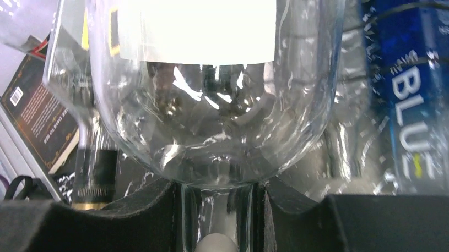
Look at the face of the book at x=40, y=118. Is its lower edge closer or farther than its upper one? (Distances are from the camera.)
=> Closer
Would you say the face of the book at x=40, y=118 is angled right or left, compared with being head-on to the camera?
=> Left
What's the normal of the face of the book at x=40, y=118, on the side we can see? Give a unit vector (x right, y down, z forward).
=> [-0.37, -0.12, -0.92]
